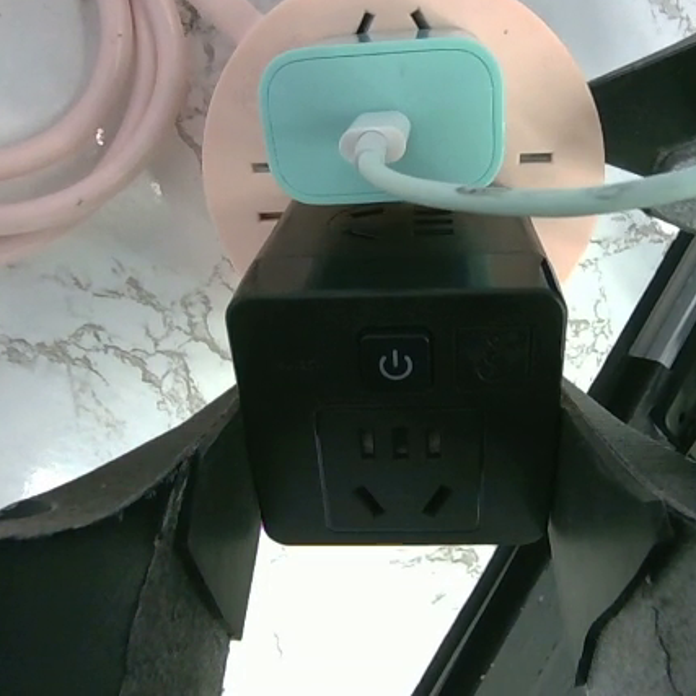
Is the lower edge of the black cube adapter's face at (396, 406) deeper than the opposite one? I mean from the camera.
yes
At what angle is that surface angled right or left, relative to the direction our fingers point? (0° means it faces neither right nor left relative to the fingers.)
1 deg left
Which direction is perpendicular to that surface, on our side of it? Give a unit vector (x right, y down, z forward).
x=-0.11, y=0.38, z=-0.92
